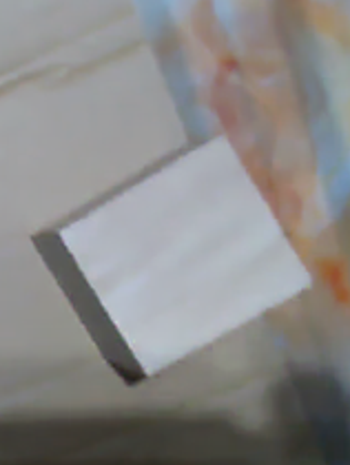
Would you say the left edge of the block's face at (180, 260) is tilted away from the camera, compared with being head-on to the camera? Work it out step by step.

Normal (right, down, forward): x=0.26, y=-0.01, z=-0.97
Result: No.

